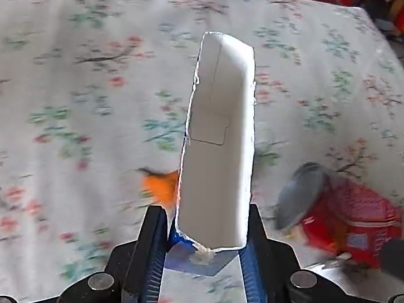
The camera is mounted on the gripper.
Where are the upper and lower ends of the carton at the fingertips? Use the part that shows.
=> (x=227, y=33) and (x=205, y=274)
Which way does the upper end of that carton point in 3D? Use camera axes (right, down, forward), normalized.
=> (0.10, -0.84, 0.54)
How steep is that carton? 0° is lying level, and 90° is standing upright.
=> 4 degrees
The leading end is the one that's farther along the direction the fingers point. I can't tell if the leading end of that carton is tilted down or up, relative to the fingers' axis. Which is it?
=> up
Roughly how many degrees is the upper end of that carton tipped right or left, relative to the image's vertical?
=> 5 degrees right
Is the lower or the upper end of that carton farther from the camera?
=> upper
